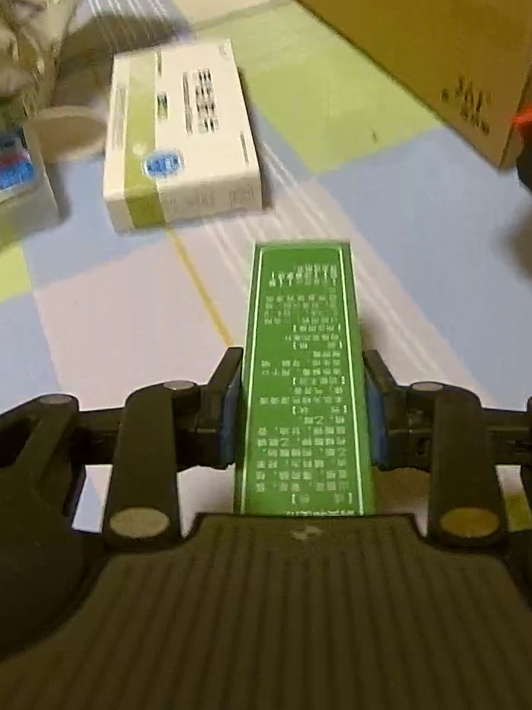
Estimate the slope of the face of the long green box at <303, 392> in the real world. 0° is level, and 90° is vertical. 8°
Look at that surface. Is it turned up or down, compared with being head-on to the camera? Up
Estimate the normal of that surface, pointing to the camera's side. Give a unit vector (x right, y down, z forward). x=-0.10, y=-0.55, z=-0.83
